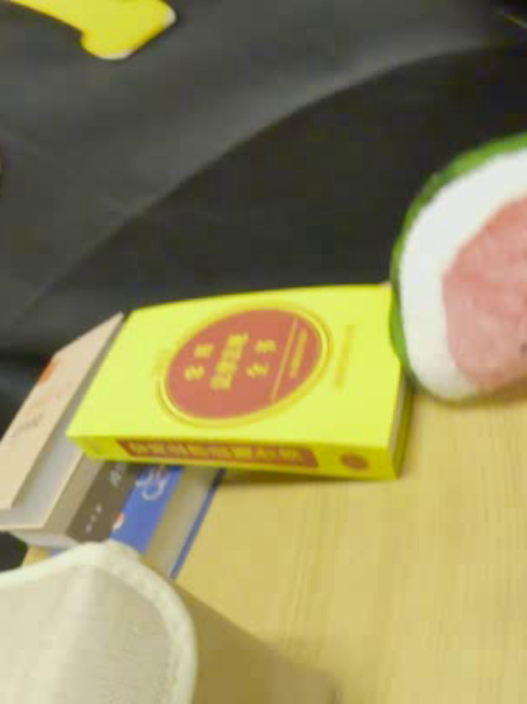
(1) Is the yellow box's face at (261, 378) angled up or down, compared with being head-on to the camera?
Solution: up
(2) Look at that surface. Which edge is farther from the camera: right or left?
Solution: left
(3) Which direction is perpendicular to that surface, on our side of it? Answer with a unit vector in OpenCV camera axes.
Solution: x=-0.36, y=-0.69, z=-0.62
